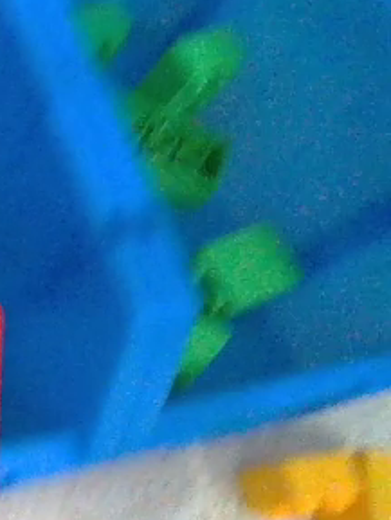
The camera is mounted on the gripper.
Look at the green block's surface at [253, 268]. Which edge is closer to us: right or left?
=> Left
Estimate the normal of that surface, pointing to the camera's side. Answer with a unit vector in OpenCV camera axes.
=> [0.55, -0.40, -0.73]
